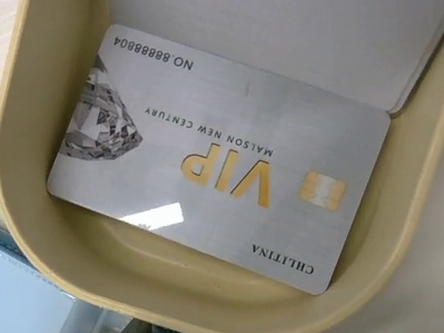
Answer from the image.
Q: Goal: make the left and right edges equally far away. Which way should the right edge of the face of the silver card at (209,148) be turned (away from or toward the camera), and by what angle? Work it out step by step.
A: Normal (right, down, forward): (-0.08, -0.09, -0.99)
Result: turn it 6° away from the camera
